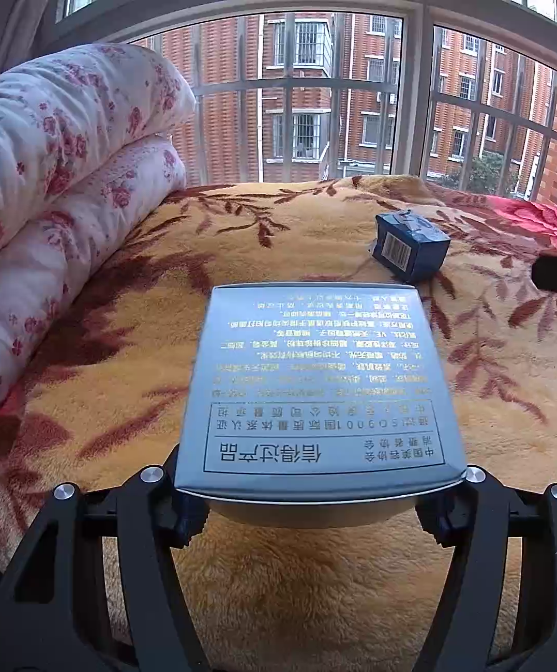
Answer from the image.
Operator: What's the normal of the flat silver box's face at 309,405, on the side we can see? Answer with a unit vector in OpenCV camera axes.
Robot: [-0.02, -0.60, -0.80]
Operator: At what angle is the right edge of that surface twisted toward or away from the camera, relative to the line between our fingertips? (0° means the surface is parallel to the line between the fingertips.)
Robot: 3° away from the camera
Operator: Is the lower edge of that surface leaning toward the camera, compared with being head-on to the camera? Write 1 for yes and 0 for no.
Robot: 1
